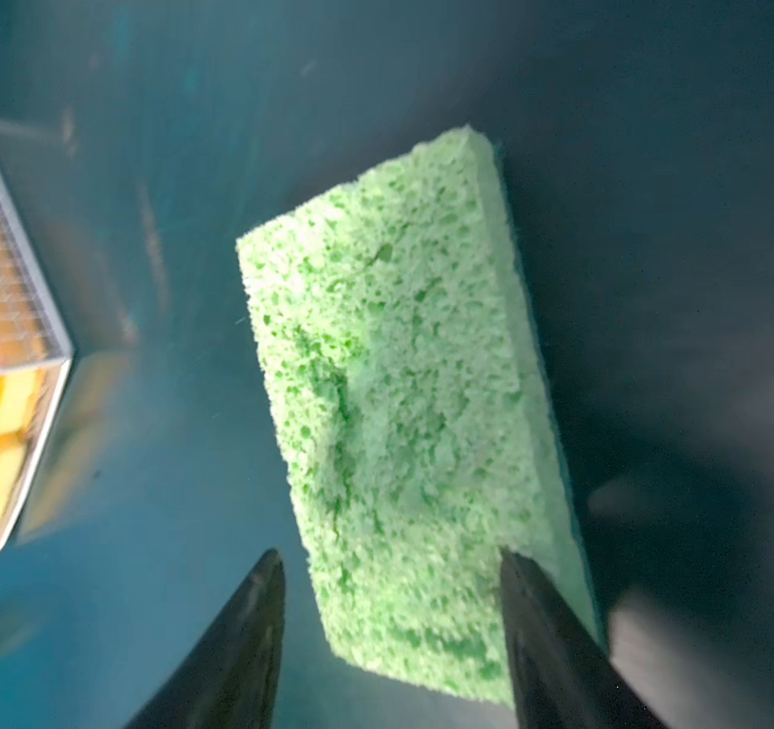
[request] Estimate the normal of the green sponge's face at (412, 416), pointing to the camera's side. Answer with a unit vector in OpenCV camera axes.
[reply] [-0.53, 0.16, -0.83]
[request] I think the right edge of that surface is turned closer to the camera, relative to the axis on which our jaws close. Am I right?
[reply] Yes
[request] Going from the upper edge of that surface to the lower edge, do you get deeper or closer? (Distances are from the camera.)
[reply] Deeper
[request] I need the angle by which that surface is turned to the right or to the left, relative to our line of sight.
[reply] To the left by 30°
